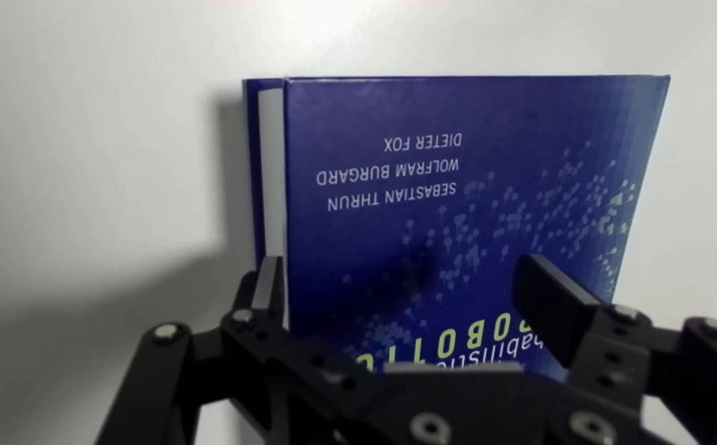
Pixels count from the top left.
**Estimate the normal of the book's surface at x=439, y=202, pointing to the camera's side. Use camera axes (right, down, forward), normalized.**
(0.49, 0.30, -0.82)

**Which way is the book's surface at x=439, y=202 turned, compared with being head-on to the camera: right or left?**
Right.

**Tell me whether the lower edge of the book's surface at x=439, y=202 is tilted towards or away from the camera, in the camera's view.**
Away.

